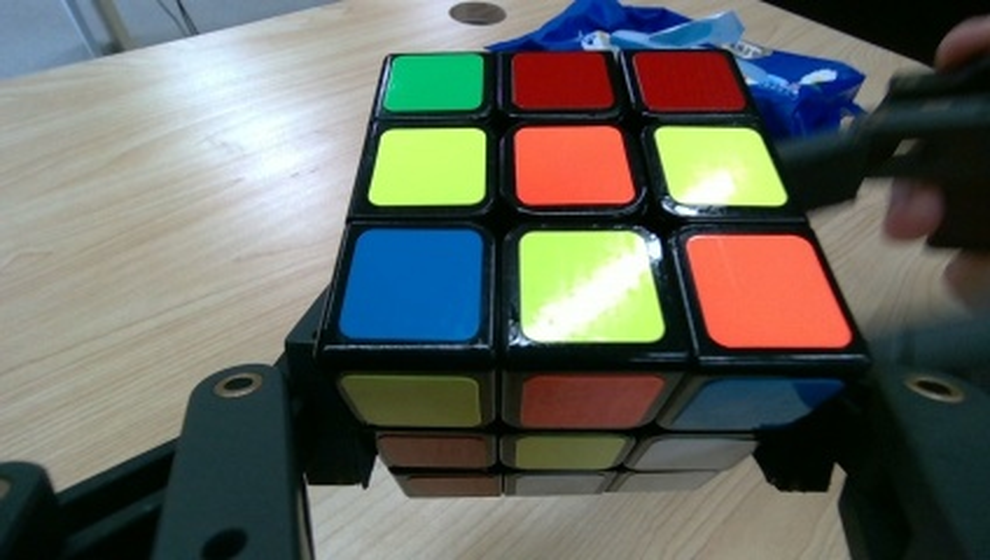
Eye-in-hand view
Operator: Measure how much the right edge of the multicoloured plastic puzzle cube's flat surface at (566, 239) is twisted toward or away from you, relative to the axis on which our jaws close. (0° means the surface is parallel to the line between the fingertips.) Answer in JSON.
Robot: {"direction": "toward", "degrees": 1}
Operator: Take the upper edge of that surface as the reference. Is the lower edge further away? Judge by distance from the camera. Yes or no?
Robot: no
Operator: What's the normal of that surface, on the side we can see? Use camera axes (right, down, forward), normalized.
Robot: (-0.02, -0.52, -0.85)
